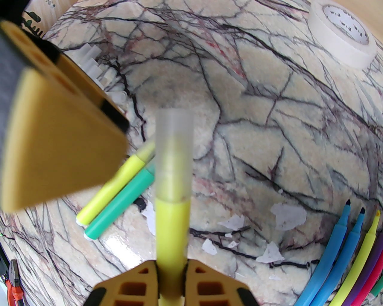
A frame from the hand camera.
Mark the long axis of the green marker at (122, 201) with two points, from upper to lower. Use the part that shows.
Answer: (158, 163) and (86, 238)
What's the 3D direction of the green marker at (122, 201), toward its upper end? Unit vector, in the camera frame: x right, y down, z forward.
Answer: [0.69, -0.72, 0.06]
